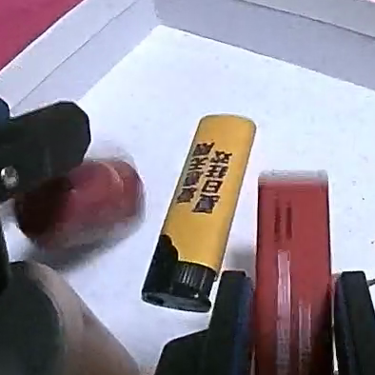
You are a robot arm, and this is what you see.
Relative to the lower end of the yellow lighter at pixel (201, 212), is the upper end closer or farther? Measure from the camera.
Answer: farther
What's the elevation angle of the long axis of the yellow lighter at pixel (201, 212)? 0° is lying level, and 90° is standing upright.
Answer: 1 degree
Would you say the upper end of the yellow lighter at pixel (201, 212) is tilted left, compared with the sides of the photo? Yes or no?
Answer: no
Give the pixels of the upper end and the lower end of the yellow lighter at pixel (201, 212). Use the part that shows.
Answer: (233, 113) and (171, 310)
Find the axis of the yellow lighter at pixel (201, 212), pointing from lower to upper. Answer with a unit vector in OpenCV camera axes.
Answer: (0.28, -0.81, 0.51)
